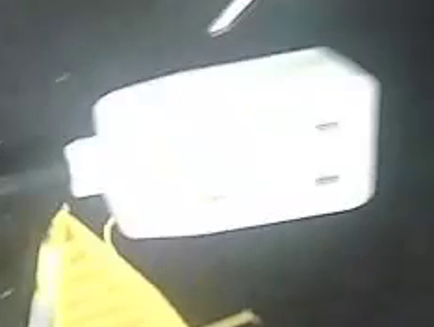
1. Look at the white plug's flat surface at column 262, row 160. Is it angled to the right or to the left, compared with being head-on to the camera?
right
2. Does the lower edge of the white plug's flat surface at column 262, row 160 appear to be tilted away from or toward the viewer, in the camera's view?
away
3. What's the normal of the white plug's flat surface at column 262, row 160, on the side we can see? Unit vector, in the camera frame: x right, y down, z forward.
x=0.27, y=0.40, z=-0.87
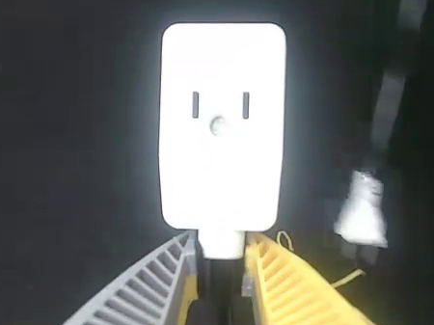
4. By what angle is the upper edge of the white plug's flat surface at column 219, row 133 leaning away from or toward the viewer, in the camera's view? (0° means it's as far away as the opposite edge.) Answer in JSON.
{"direction": "none", "degrees": 0}
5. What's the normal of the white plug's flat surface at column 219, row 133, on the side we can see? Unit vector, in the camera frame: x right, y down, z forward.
x=-0.10, y=0.06, z=-0.99
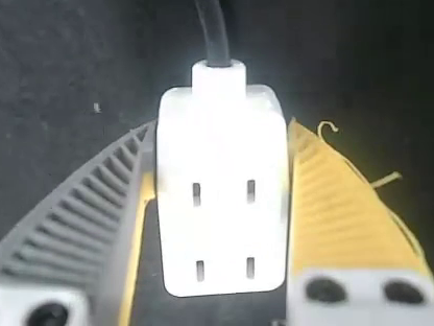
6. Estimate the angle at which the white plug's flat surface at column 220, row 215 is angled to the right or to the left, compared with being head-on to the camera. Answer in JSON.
{"direction": "none", "degrees": 0}
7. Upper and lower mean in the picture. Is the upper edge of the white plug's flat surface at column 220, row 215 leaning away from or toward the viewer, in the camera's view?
toward
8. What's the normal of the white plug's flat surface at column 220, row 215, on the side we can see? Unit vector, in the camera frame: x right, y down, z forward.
x=-0.01, y=0.45, z=-0.89
